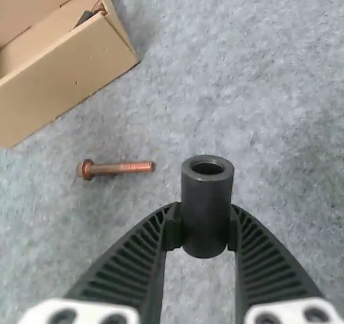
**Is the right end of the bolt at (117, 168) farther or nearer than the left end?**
Nearer.

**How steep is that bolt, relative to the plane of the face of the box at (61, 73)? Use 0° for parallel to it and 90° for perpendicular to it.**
28 deg.

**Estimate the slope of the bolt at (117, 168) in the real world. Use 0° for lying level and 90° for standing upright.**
3 deg.

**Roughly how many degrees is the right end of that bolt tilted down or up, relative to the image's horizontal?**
4 deg up.

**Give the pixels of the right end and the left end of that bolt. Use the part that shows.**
(155, 165) and (76, 171)

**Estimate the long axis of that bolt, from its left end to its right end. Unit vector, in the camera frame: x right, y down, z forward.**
(0.92, -0.07, -0.38)

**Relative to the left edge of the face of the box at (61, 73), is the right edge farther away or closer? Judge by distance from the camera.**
Farther away.

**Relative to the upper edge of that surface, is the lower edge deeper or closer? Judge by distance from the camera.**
Deeper.

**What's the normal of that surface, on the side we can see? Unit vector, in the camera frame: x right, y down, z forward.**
(0.36, 0.79, -0.50)

